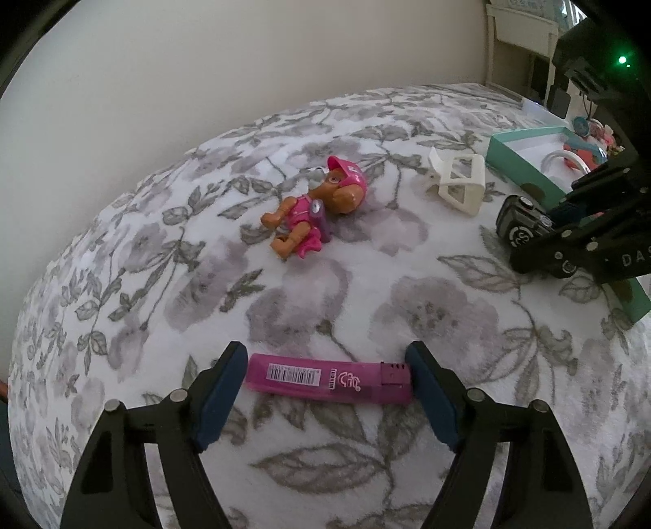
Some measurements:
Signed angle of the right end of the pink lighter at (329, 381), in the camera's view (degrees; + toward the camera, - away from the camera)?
11
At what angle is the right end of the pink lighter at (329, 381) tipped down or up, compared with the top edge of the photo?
Down by 6 degrees
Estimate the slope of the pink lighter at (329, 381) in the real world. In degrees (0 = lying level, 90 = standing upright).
1 degree
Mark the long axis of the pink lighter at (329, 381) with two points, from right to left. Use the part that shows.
(412, 387) and (246, 368)
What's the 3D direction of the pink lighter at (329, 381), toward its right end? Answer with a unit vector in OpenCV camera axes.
x=0.98, y=0.03, z=-0.21
